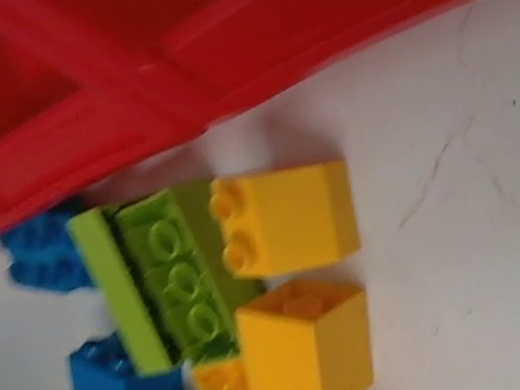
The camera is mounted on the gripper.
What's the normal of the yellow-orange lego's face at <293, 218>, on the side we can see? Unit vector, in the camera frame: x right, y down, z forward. x=0.08, y=0.10, z=-0.99
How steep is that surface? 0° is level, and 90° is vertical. 46 deg
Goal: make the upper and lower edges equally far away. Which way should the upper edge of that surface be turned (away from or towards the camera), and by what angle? Turn it 8 deg away from the camera
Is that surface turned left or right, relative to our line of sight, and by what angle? 8 deg right
